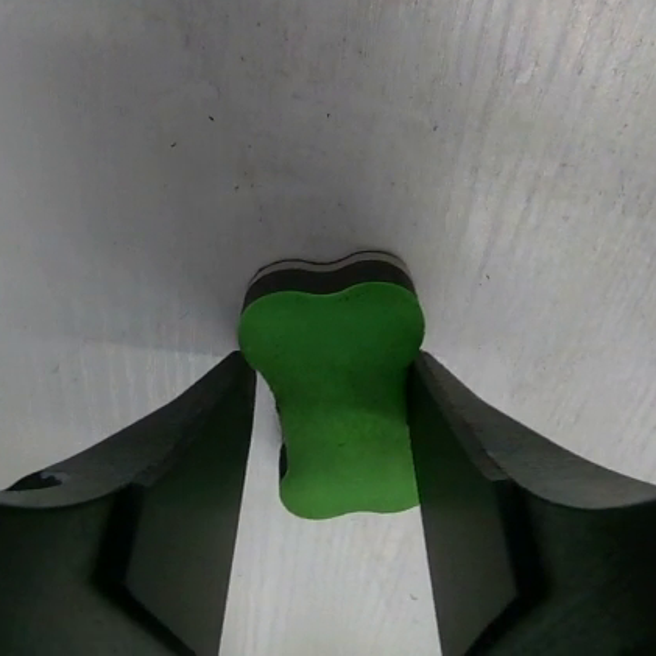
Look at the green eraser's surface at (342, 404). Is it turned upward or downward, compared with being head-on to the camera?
down
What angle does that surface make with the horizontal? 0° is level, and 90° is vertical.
7°
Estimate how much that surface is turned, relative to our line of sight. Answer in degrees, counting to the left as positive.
-3
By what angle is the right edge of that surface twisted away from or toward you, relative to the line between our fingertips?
2° away
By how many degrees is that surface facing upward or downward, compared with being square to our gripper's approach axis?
25° up
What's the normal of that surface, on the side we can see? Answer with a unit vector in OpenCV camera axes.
(0.03, 0.48, -0.88)
